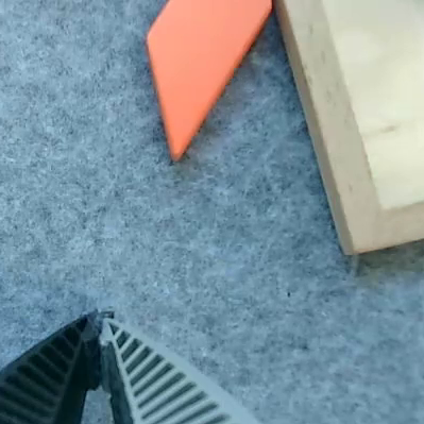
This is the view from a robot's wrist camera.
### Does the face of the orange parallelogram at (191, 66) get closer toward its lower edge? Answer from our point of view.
yep

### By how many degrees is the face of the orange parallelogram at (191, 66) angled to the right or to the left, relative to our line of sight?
right by 3 degrees

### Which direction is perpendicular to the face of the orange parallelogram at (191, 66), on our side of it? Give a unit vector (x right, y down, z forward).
x=0.09, y=-0.16, z=-0.98

